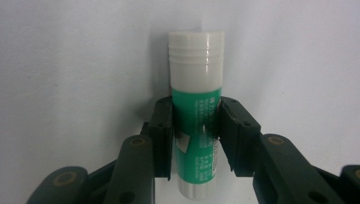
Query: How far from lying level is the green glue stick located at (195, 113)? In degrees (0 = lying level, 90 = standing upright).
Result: 5°
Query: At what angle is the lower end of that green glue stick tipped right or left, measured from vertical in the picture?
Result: 1° left
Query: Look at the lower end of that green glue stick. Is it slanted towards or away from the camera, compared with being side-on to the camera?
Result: Away from the camera
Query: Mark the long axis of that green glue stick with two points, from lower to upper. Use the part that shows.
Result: (193, 199) and (197, 31)
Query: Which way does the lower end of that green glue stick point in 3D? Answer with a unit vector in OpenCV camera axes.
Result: (0.01, 0.95, 0.32)
